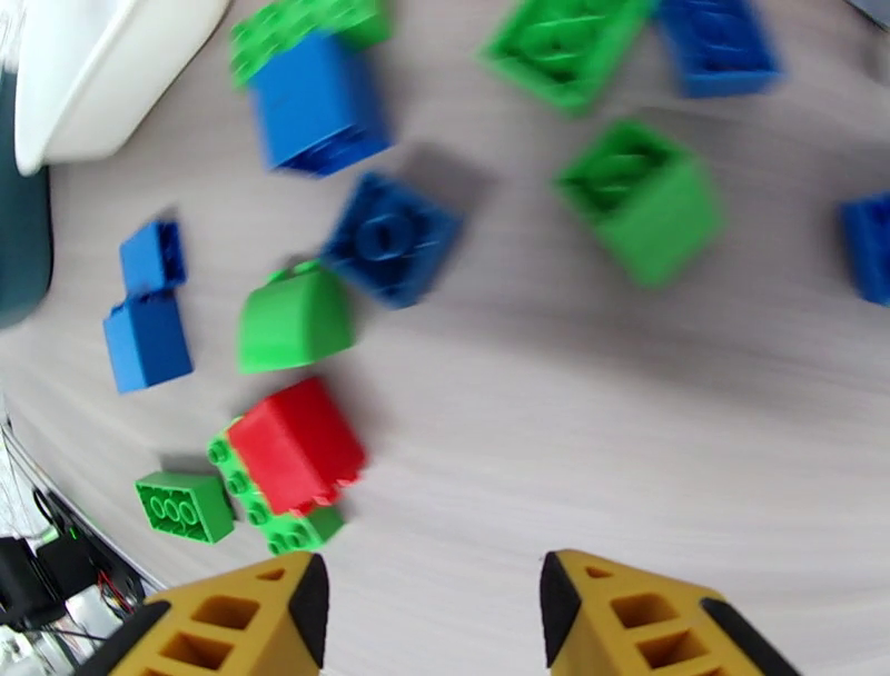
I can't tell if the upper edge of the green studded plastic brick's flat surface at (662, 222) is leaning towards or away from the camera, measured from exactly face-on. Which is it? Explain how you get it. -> Normal (right, down, forward): (0.19, 0.65, -0.74)
Result: Towards
